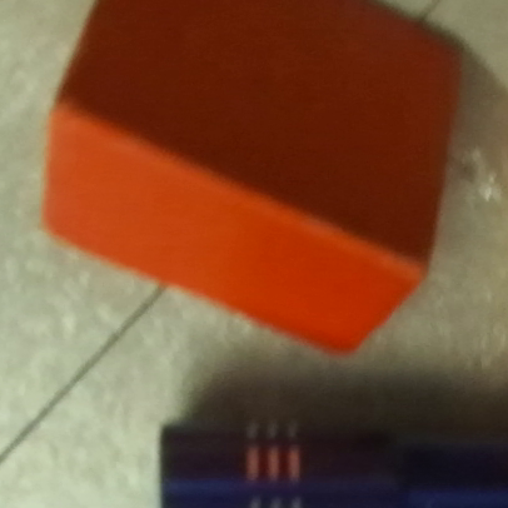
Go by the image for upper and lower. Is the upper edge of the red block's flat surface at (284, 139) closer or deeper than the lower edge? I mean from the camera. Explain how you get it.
Normal (right, down, forward): x=0.29, y=-0.67, z=-0.68
Result: deeper
